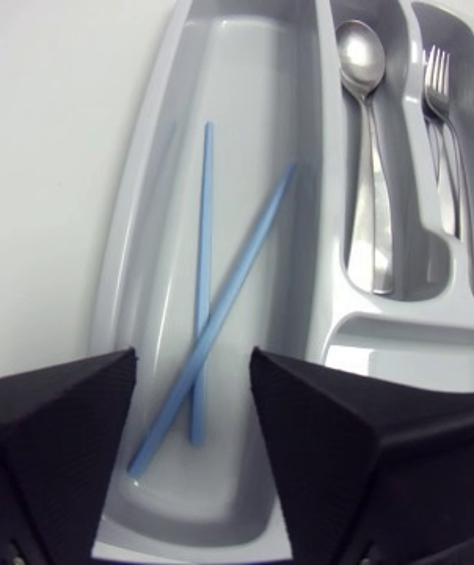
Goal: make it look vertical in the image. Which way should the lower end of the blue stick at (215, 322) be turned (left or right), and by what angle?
turn it right by 27 degrees
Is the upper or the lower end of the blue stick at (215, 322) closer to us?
lower
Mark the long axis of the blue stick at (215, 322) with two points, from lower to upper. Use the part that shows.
(132, 476) and (292, 163)
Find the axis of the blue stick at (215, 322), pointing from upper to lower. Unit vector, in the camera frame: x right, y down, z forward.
(-0.43, 0.87, -0.24)
